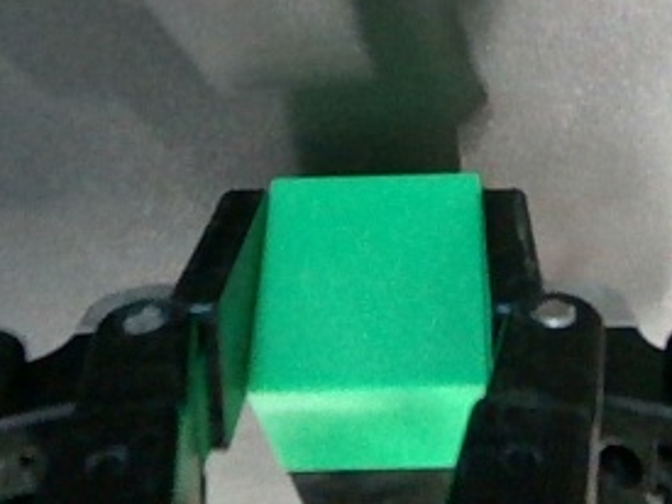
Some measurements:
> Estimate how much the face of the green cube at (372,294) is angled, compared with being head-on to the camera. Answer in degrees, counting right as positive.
-7
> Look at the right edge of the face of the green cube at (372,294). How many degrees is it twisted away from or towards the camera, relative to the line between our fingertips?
3 deg towards the camera
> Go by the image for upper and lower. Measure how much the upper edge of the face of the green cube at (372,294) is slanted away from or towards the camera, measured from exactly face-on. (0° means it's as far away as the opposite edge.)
26 deg away from the camera
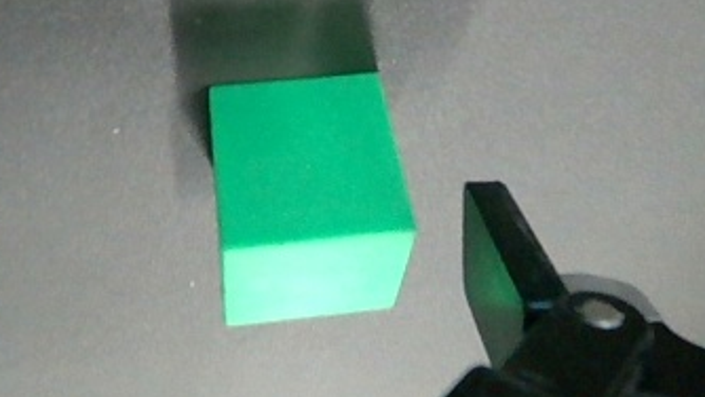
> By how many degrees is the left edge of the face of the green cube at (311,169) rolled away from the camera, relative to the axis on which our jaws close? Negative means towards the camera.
-2
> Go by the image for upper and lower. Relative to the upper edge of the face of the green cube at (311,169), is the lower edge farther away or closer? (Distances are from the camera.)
Closer
